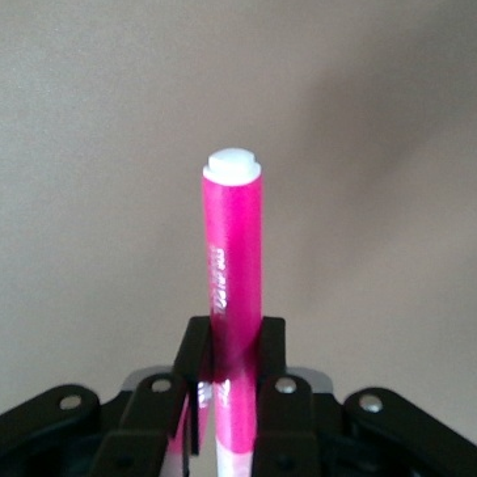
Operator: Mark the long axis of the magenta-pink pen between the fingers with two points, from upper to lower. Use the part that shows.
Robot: (x=232, y=148) and (x=238, y=476)
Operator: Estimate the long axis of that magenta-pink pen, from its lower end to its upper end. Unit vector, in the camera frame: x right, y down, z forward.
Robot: (-0.02, -0.86, -0.50)
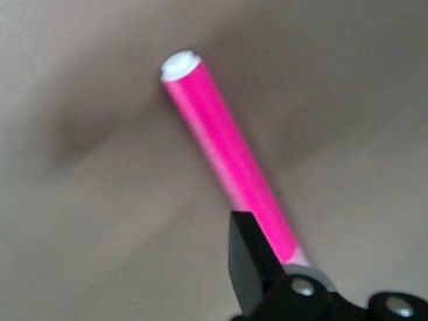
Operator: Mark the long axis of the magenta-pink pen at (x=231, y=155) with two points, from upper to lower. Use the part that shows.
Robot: (x=172, y=55) and (x=298, y=269)
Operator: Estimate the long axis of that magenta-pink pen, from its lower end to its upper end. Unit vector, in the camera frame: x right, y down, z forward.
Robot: (-0.45, -0.76, -0.46)
